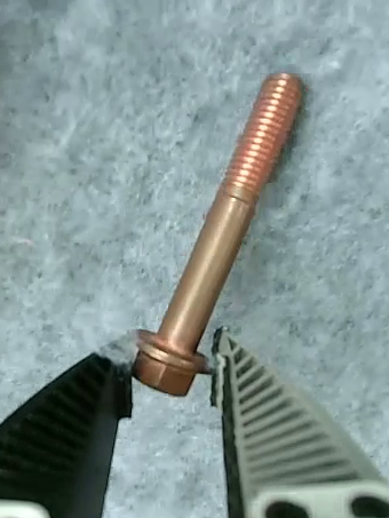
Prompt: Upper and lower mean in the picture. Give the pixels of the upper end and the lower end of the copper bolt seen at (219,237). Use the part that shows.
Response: (289,73) and (155,388)

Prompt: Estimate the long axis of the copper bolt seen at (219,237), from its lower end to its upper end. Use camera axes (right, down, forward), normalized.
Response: (0.38, -0.92, -0.09)

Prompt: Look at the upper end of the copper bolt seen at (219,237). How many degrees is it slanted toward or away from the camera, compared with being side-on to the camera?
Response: toward the camera by 2 deg

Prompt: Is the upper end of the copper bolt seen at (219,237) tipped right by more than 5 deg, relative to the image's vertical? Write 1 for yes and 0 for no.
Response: 1

